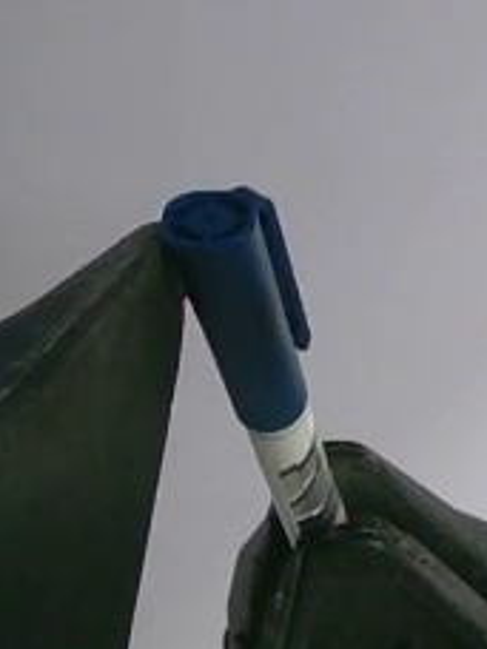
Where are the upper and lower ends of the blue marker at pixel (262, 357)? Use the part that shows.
(214, 186) and (312, 537)
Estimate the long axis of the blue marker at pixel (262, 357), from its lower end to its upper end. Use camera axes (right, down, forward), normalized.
[-0.20, -0.66, -0.73]
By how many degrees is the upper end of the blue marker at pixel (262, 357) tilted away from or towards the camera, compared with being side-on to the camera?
50 degrees towards the camera
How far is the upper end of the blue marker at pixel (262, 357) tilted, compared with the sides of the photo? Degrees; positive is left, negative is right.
16
